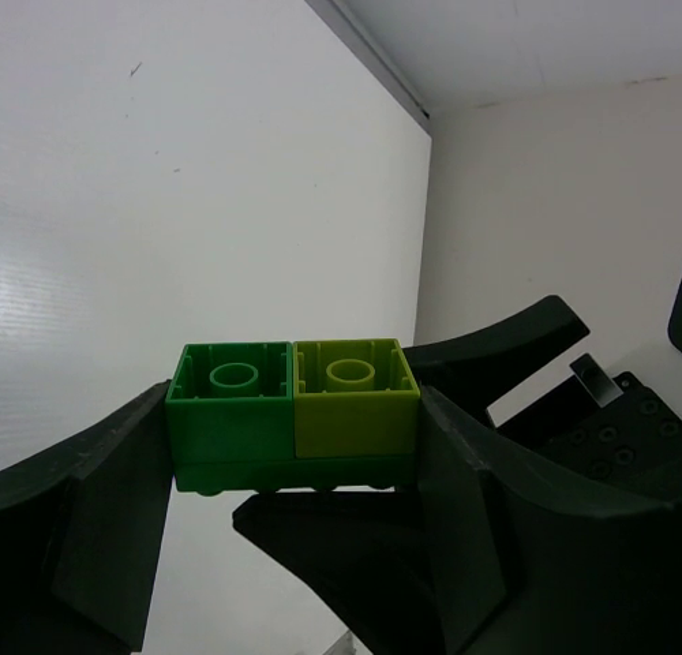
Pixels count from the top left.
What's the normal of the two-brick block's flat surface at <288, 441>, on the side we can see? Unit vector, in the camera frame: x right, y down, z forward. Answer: x=0.10, y=0.39, z=-0.91
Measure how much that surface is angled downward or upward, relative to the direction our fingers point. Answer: Upward by 27°.
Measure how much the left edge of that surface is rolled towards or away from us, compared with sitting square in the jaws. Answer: Towards us by 4°.
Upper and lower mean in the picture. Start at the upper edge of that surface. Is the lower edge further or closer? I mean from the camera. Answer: Further.
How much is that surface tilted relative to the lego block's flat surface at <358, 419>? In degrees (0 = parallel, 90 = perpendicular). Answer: 1°.
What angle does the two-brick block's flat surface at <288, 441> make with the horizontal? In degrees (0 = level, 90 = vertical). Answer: 57°.
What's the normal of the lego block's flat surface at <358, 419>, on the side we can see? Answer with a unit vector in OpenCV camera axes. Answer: x=0.11, y=0.38, z=-0.92
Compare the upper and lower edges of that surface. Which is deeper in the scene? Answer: The lower edge.
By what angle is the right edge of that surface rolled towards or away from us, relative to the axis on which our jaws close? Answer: Away from us by 4°.
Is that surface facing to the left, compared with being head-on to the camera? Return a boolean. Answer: False
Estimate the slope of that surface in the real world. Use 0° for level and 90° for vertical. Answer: 57°.
